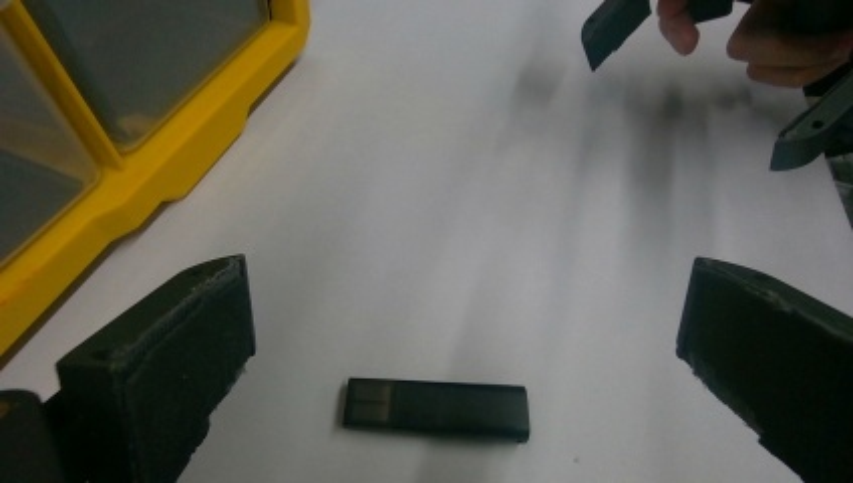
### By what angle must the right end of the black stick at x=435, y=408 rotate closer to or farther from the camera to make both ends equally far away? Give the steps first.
Ends: right x=529, y=414; left x=342, y=402
Axis, left to right (right, down, forward): x=1.00, y=0.07, z=0.04
Result: Turn it 5° closer to the camera

